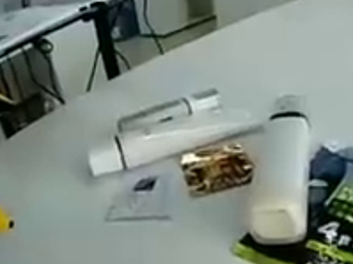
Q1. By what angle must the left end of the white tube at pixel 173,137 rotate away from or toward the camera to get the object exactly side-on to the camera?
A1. Turn it away from the camera by 13°

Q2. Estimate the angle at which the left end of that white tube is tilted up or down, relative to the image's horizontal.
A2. Down by 16°

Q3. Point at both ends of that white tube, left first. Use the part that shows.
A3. 88,162 and 259,114

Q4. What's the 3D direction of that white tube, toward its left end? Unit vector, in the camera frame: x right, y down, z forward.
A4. x=-0.94, y=0.26, z=-0.22

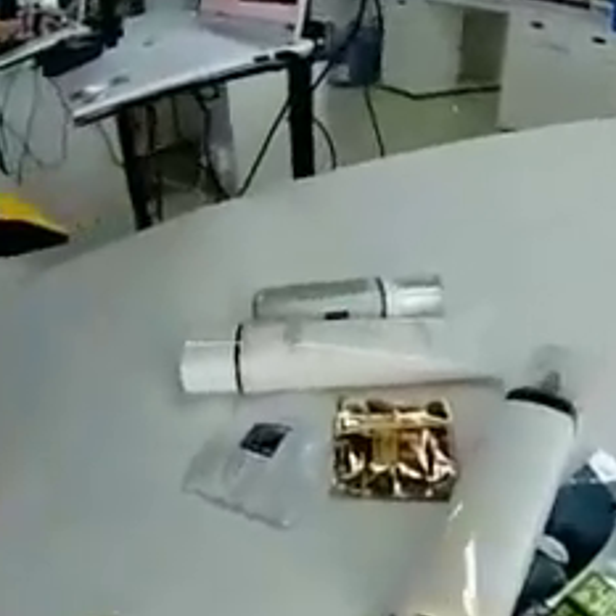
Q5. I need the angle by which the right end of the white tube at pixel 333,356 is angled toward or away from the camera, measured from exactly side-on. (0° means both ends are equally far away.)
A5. Away by 6°

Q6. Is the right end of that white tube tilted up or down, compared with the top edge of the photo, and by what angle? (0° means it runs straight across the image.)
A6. Up by 3°

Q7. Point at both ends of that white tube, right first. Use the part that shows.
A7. 487,349 and 180,364

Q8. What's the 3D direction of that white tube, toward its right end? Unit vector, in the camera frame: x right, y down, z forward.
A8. x=1.00, y=-0.03, z=0.06

